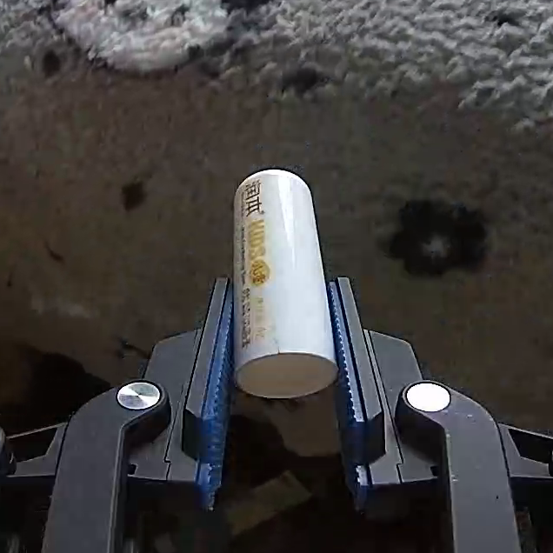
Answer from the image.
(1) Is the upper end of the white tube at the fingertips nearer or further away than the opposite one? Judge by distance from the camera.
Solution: further away
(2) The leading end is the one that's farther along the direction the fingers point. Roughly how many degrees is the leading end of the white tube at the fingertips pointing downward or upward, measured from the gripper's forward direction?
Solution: upward by 25 degrees
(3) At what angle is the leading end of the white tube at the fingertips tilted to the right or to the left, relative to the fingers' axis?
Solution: to the left by 4 degrees
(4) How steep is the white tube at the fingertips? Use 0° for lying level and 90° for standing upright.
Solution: 6 degrees
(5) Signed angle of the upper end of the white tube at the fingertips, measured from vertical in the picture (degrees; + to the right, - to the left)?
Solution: -5
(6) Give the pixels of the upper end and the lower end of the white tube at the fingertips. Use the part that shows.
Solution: 269,169 and 288,398
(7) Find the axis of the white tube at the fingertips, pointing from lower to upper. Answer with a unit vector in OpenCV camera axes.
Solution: x=-0.06, y=-0.79, z=0.61
